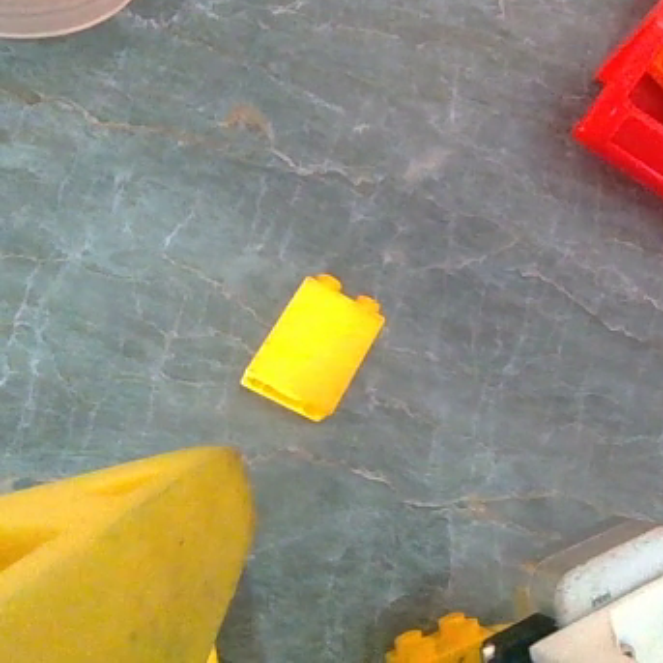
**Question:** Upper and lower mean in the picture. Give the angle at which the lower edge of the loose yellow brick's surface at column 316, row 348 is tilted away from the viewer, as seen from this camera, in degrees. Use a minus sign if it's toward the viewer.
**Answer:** -8

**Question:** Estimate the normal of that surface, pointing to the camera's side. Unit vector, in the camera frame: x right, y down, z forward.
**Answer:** [0.15, -0.15, -0.98]

